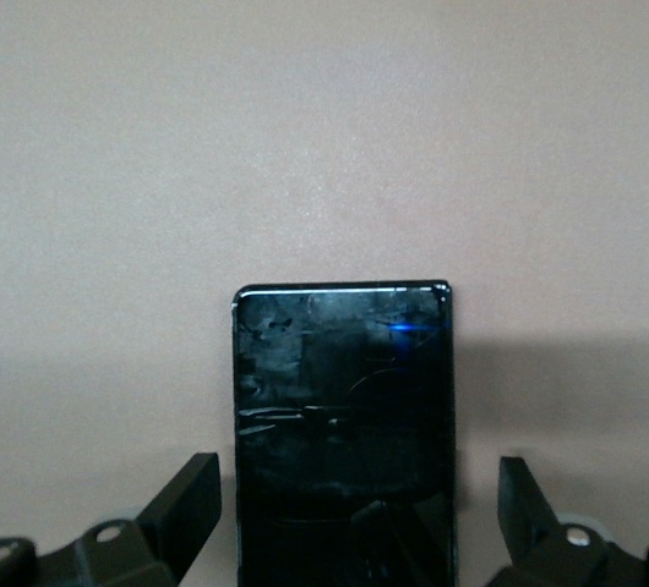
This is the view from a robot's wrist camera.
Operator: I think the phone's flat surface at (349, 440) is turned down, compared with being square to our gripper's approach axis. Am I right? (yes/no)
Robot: no
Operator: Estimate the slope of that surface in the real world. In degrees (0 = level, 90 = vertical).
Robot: 2 deg
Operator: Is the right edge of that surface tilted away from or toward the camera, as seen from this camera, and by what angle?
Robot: toward by 7 deg
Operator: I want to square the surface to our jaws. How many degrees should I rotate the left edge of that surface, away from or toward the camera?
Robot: turn it toward the camera by 2 deg
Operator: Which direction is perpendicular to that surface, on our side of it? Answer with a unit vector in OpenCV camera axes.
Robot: (-0.18, -0.03, -0.98)
